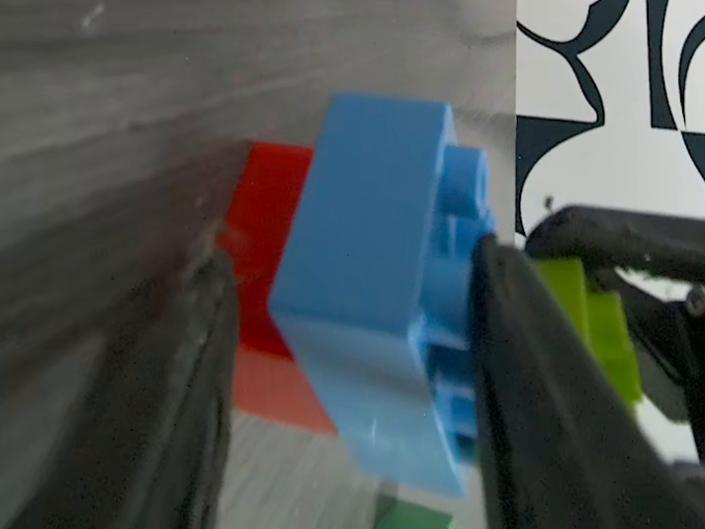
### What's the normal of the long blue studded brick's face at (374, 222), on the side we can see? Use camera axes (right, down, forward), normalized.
(-0.10, -0.27, -0.96)

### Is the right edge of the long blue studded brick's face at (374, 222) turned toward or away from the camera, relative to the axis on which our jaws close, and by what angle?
6 deg toward.

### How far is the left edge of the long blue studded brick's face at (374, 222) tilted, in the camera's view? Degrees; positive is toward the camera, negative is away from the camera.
-4

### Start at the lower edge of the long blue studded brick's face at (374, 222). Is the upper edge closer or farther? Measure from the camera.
Farther.

